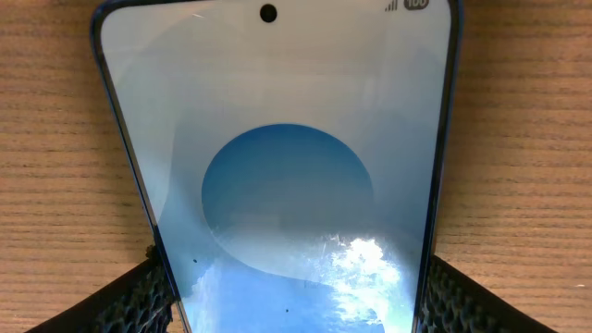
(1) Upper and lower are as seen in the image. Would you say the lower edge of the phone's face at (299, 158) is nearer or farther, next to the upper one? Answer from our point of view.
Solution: Farther.
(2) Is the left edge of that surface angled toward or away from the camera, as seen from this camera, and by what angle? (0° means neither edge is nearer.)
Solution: Away from the camera by 1 deg.
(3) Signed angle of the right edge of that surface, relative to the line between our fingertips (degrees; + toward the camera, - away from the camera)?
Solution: 1
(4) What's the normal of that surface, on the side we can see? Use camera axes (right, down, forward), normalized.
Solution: [-0.03, 0.38, -0.93]
